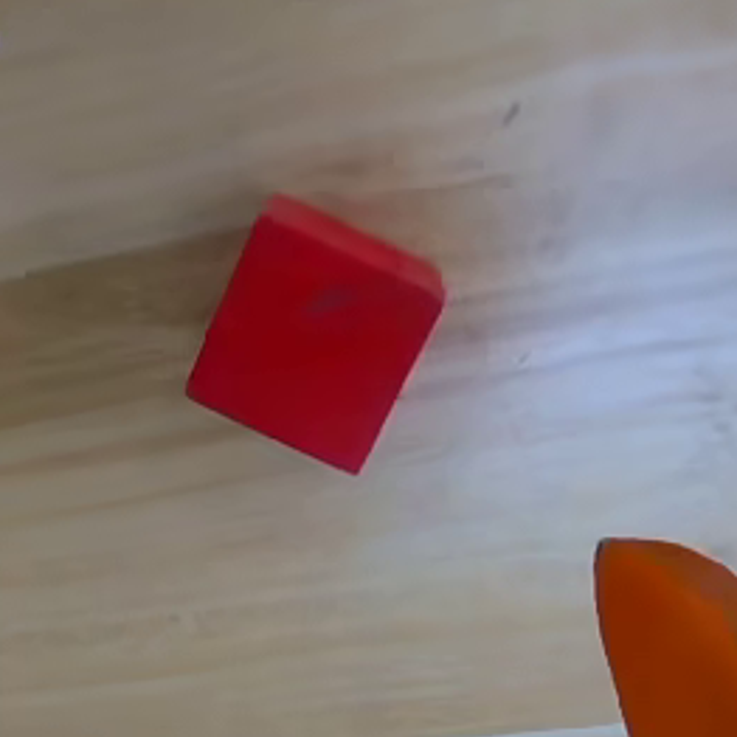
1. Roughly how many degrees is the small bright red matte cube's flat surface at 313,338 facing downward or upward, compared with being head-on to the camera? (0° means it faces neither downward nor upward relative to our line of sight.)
13° downward
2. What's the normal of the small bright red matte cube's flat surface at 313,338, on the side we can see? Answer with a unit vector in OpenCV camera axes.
x=-0.04, y=0.25, z=-0.97
